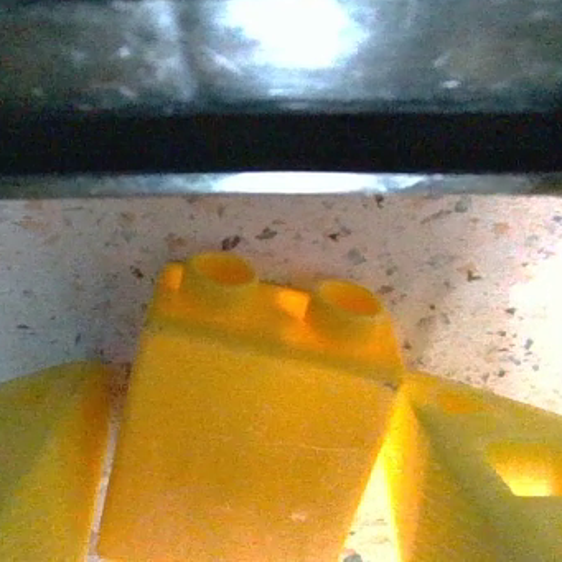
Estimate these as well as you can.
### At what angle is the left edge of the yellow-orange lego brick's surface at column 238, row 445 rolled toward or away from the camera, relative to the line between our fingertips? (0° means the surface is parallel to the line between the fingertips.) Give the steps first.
Normal (right, down, forward): (0.02, 0.43, -0.90)
Line between the fingertips: (1.00, 0.00, 0.05)
Result: 2° away

